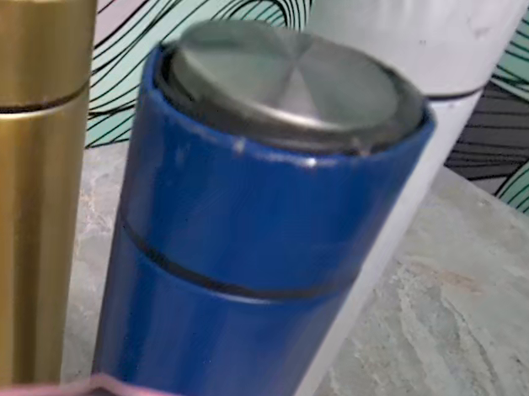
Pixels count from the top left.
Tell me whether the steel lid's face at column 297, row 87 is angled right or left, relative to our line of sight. right
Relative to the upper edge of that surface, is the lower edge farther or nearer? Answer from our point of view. nearer
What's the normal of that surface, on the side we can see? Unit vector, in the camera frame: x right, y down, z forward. [0.34, -0.83, -0.45]
